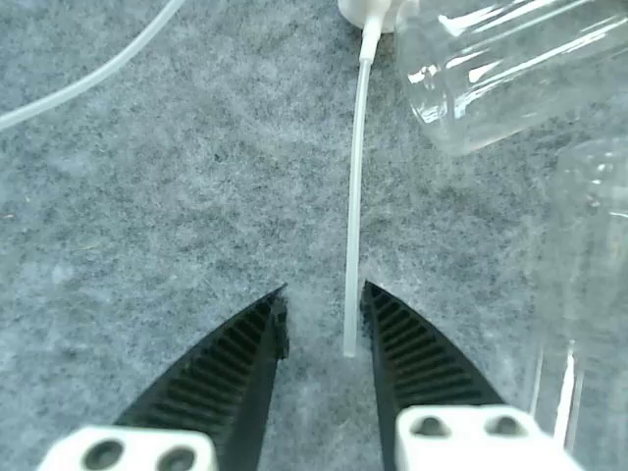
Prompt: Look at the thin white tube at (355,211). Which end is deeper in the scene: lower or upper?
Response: Upper.

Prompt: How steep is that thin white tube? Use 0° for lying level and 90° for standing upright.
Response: 0°.

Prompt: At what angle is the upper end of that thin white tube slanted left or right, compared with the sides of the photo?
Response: 3° right.

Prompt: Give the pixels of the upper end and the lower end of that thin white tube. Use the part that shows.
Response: (362,59) and (348,356)

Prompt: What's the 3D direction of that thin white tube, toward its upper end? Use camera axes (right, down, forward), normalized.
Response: x=0.05, y=-0.99, z=0.09

